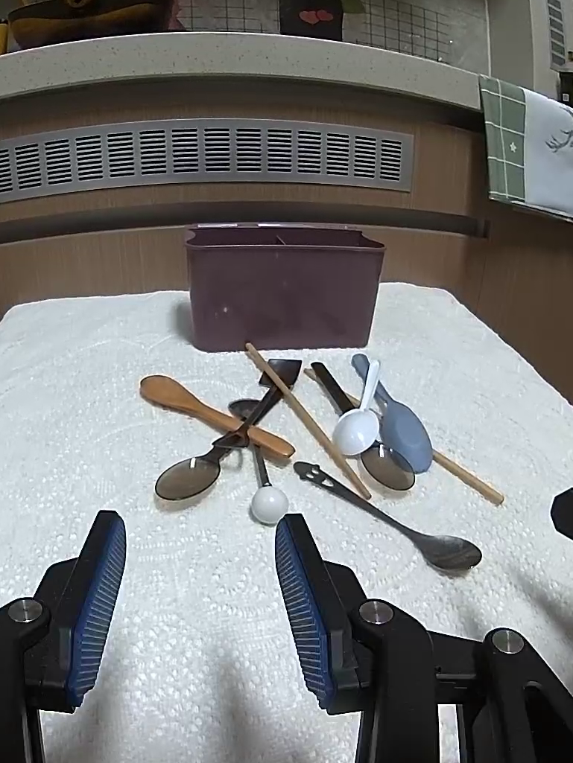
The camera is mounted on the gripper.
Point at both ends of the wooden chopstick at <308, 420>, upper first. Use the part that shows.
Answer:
<245, 343> and <369, 499>
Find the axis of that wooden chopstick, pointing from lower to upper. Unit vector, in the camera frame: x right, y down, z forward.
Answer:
x=-0.44, y=-0.52, z=0.73
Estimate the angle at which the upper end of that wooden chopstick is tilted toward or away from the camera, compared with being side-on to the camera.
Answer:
Away by 44°
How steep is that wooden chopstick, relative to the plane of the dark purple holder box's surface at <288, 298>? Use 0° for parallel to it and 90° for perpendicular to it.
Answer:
75°
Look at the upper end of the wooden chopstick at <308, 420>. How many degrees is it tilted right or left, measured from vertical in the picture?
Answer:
Left by 38°
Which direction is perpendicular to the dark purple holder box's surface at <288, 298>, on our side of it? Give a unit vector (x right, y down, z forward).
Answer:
x=0.20, y=0.54, z=-0.82
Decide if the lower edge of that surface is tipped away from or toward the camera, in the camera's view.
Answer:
Away
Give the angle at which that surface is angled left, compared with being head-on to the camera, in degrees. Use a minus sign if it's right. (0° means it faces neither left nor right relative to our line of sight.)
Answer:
-13
